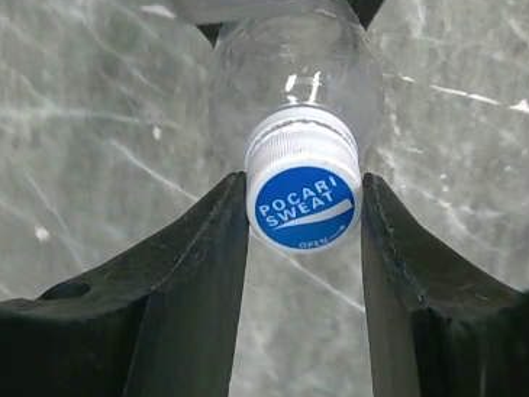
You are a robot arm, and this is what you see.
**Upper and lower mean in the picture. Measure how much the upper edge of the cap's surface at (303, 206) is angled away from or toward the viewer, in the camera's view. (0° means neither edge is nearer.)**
31° toward

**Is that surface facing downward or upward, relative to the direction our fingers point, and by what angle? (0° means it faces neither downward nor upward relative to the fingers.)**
27° up

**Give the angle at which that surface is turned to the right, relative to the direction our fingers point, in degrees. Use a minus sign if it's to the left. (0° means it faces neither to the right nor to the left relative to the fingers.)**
4

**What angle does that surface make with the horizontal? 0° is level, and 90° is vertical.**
21°

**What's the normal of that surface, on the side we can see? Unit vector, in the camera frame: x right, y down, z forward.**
(-0.04, 0.51, -0.86)

